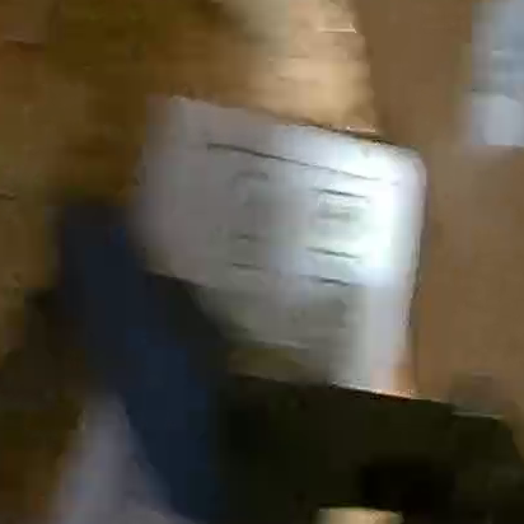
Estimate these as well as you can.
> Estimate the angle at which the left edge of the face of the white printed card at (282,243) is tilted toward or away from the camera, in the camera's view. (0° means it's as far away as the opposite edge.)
Toward by 29°.
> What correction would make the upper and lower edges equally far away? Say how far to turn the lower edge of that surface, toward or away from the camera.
Turn it away from the camera by 3°.
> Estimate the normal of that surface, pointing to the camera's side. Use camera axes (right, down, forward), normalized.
[0.46, -0.02, -0.89]
